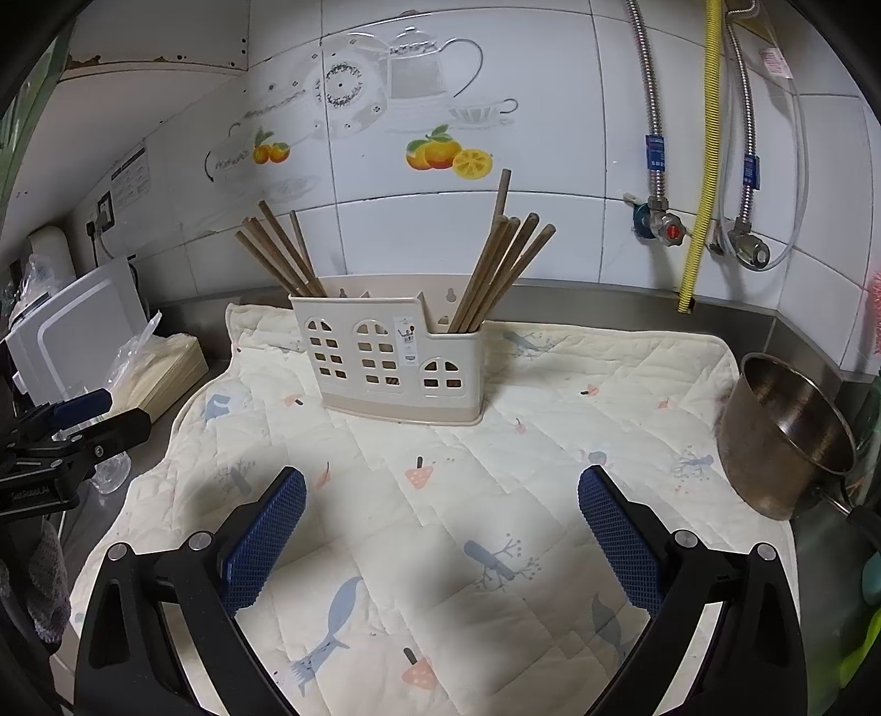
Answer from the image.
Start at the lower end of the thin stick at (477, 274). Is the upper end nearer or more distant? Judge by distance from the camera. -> Nearer.
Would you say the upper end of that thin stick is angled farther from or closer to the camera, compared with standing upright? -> Closer.
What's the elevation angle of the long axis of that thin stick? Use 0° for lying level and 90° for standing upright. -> 55 deg.
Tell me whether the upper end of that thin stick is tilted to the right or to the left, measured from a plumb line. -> Right.
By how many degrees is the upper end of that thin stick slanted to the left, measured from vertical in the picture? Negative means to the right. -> -24
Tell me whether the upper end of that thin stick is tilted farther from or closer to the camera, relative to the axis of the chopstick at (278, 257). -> Closer.
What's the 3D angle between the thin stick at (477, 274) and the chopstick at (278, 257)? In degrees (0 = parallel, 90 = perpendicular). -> 34 deg.
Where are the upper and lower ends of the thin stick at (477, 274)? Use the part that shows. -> (503, 215) and (451, 333)
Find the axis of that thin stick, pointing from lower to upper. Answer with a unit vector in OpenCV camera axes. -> x=0.20, y=-0.45, z=-0.87
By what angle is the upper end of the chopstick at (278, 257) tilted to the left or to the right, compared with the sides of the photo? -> Left by 39 deg.
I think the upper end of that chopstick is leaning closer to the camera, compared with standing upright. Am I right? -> Yes.
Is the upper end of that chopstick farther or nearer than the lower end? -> Nearer.
